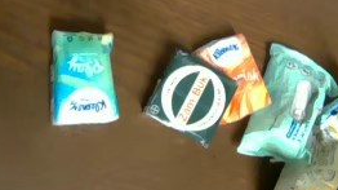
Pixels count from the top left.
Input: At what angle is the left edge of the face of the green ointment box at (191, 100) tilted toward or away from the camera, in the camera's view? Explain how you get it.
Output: Normal (right, down, forward): [0.17, 0.00, -0.99]
Result: Toward by 13 degrees.
